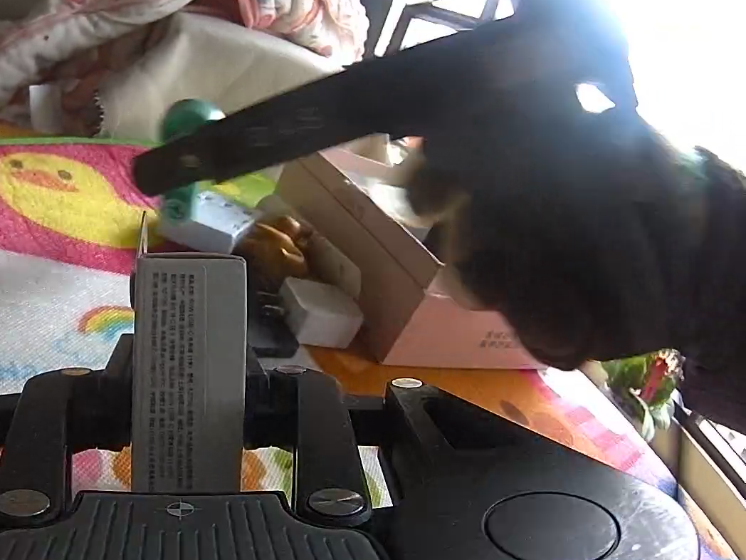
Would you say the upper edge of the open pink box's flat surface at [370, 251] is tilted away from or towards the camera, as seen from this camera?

Away

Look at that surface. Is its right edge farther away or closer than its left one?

Closer

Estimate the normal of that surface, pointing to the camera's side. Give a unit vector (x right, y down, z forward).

[-0.73, -0.17, -0.67]

